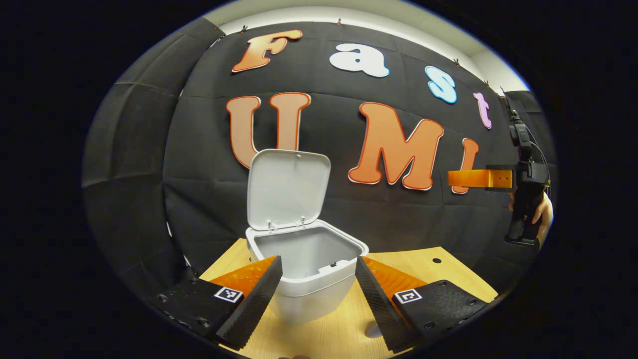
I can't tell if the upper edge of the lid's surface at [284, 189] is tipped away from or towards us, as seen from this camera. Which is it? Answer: towards
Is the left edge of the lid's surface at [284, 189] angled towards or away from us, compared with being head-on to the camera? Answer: towards
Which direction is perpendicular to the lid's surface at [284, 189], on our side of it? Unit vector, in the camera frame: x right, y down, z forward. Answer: [0.62, 0.29, -0.73]
